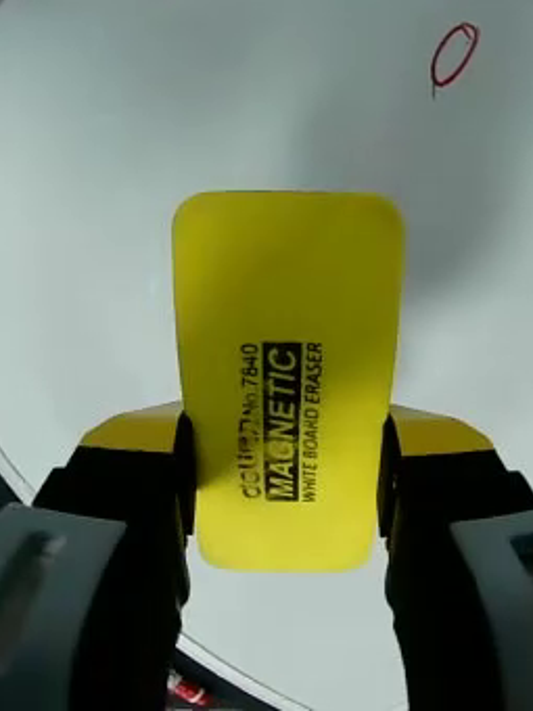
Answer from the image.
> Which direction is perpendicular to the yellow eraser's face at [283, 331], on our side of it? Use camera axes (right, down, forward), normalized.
(0.03, 0.19, -0.98)
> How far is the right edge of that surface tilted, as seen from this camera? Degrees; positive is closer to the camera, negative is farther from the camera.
-4
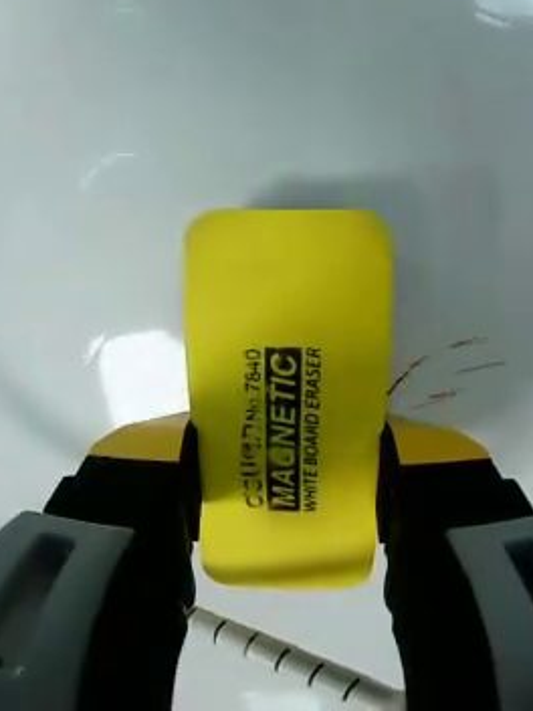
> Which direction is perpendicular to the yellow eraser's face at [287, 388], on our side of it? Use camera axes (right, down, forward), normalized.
(-0.07, 0.22, -0.97)
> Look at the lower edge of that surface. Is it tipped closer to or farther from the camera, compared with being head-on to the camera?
farther from the camera
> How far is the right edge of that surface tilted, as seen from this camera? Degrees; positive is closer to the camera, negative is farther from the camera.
1
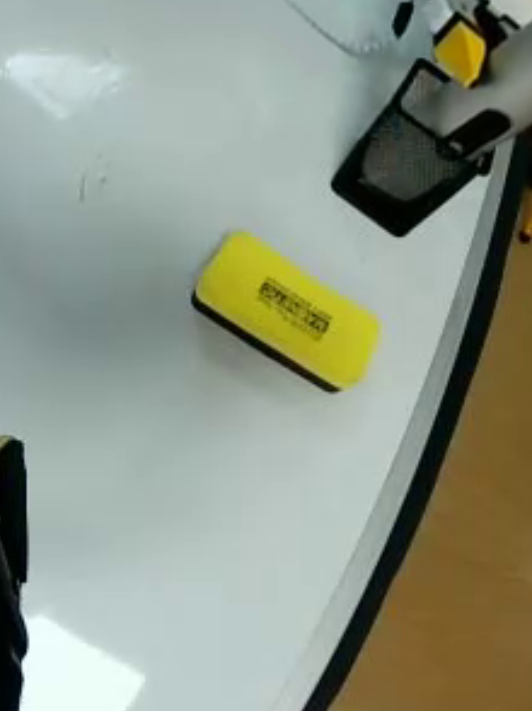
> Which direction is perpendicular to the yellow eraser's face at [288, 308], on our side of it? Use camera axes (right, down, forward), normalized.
(0.32, -0.19, -0.93)
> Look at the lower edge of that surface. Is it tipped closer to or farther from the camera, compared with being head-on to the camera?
closer to the camera
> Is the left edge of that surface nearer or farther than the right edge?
nearer
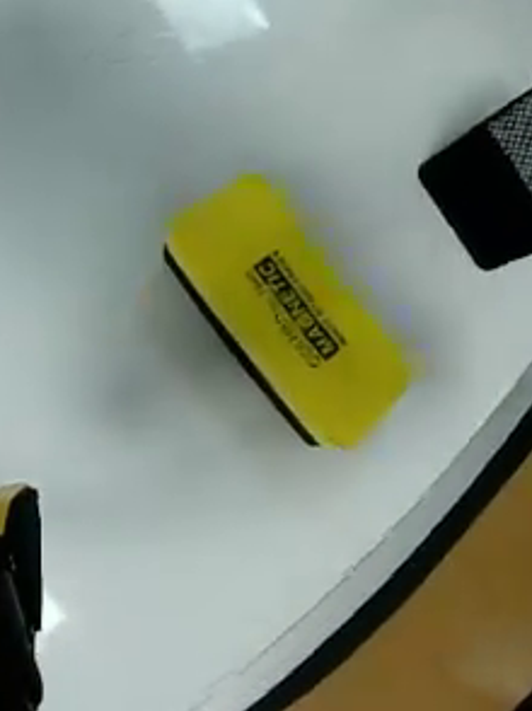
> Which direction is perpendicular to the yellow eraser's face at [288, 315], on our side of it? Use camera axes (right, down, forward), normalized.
(0.30, -0.12, -0.95)
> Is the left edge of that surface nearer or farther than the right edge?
nearer
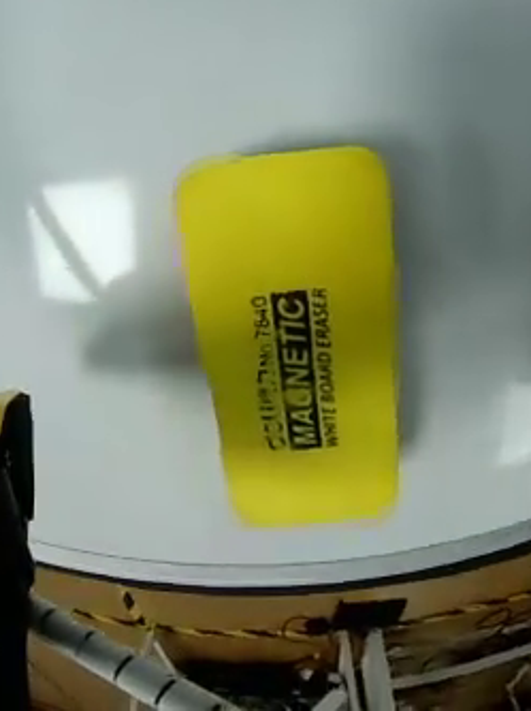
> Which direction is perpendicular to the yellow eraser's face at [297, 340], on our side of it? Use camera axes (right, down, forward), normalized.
(-0.07, 0.41, -0.91)
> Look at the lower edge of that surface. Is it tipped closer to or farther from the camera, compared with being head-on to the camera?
farther from the camera
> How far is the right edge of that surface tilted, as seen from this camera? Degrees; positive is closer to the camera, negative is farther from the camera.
0
